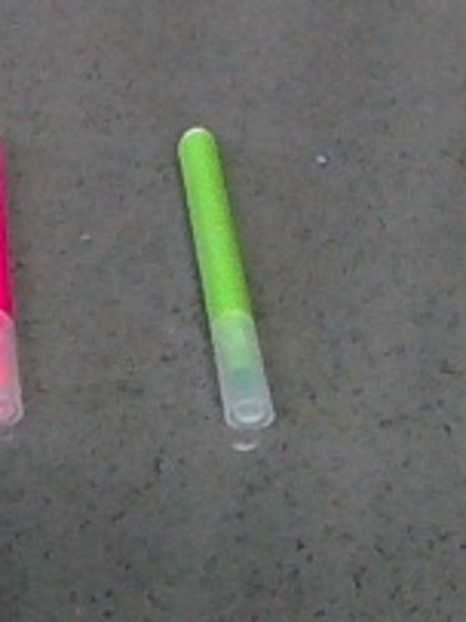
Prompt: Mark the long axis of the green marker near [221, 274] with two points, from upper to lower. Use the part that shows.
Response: [194, 129] and [251, 428]

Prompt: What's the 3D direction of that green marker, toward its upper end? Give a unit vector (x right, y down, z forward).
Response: [-0.13, -0.76, 0.64]

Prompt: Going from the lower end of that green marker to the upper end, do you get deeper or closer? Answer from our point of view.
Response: Deeper.

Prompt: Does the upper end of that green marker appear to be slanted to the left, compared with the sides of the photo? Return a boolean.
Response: True

